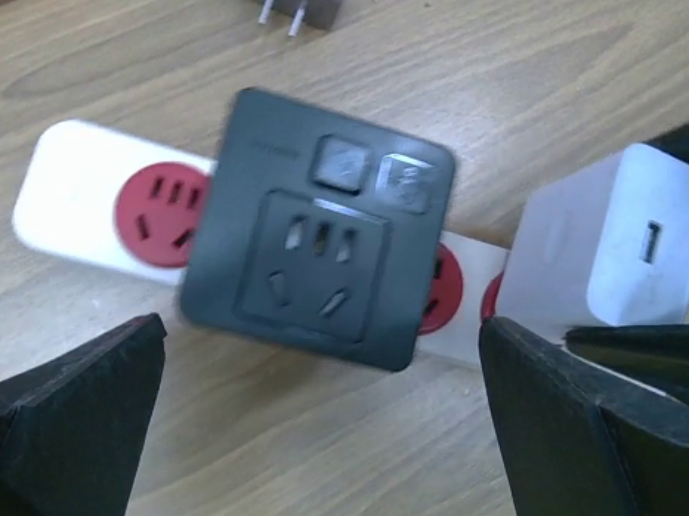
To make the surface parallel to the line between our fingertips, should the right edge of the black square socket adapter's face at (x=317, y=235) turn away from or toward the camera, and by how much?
turn it 9 degrees toward the camera
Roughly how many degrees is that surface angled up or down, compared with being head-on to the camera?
5 degrees up
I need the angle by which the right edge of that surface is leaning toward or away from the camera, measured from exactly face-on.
6 degrees away
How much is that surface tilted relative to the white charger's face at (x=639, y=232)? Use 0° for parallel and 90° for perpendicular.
6 degrees
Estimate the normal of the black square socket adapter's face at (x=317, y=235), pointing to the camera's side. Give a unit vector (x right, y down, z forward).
[0.15, -0.05, -0.99]
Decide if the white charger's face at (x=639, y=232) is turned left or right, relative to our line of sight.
right
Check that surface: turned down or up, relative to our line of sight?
up
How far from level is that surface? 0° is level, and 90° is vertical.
4 degrees
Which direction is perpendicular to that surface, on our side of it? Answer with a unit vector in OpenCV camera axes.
[0.19, -0.14, -0.97]
